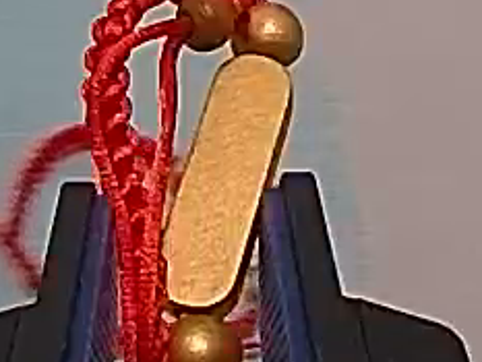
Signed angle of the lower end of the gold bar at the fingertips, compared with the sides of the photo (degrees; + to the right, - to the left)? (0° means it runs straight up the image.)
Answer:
-15
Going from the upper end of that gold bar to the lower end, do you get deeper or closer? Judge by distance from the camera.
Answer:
Closer.
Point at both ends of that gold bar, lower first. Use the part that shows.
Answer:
189,313 and 259,56
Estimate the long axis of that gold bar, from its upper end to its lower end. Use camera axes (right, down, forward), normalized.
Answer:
[-0.21, 0.80, -0.56]
